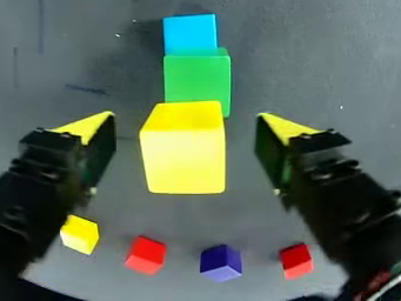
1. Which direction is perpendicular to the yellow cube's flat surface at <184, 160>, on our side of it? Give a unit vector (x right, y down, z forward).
(0.01, 0.52, -0.85)
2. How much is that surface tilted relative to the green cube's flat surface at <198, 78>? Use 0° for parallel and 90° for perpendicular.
2°
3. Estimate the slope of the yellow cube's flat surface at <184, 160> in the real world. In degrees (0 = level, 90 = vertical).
3°
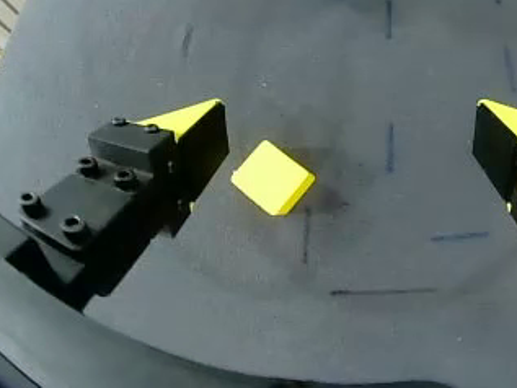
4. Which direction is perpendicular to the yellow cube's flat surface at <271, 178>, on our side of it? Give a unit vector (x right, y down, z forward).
(-0.28, -0.03, -0.96)
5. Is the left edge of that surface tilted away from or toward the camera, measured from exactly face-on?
Away
